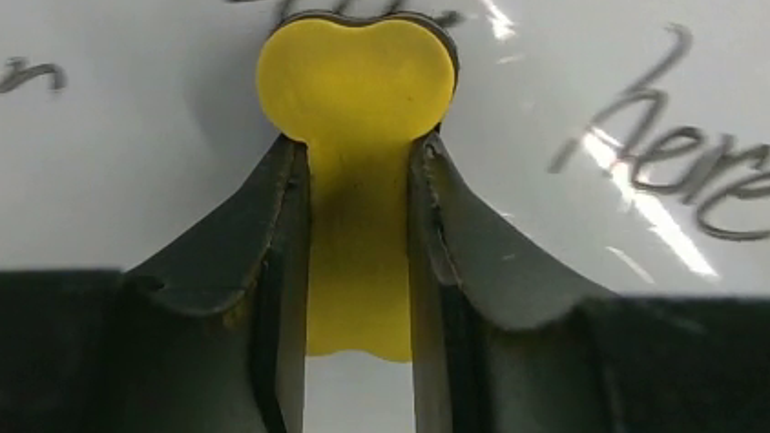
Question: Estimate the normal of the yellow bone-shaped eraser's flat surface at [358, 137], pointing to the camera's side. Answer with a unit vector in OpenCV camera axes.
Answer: (0.00, 0.37, -0.93)

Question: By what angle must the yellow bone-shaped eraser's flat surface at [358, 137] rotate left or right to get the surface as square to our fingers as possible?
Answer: turn it right by 2 deg

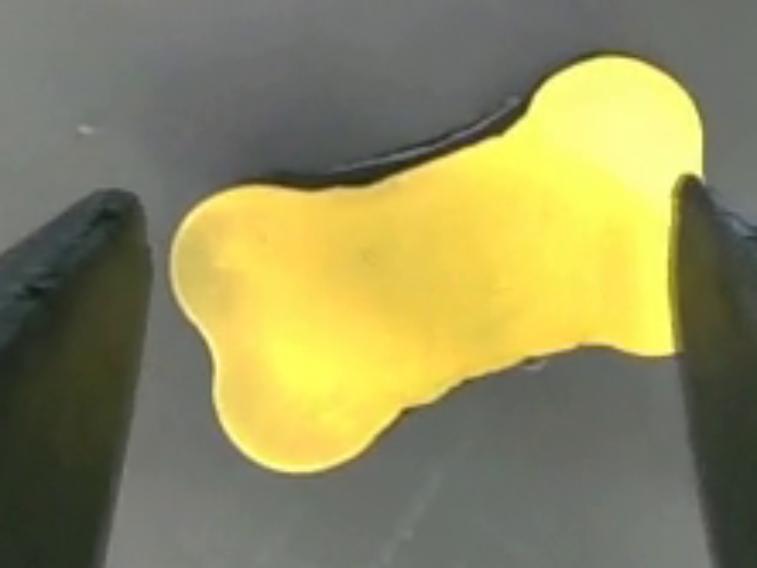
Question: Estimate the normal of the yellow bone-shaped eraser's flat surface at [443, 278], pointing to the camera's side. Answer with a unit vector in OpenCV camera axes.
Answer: (-0.18, 0.18, -0.97)

